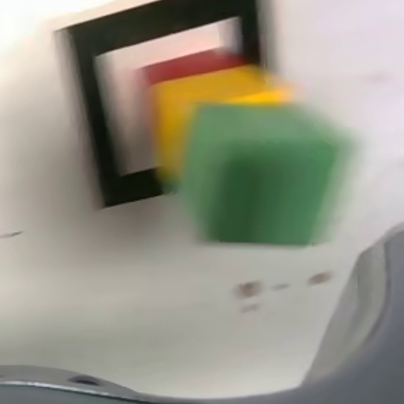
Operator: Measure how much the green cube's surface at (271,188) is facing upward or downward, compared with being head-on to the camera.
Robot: down by 28°
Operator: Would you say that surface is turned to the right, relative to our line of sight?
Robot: yes
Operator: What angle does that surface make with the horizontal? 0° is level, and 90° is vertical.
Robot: 5°
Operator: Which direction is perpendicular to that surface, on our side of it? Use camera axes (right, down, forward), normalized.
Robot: [0.19, 0.47, -0.86]
